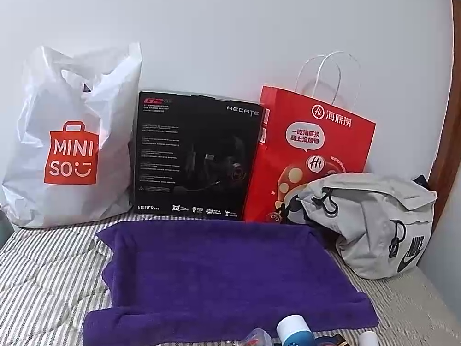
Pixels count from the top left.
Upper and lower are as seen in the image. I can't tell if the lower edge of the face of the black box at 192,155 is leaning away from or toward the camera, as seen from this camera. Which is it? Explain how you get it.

Normal (right, down, forward): x=0.16, y=0.30, z=-0.94
Result: away

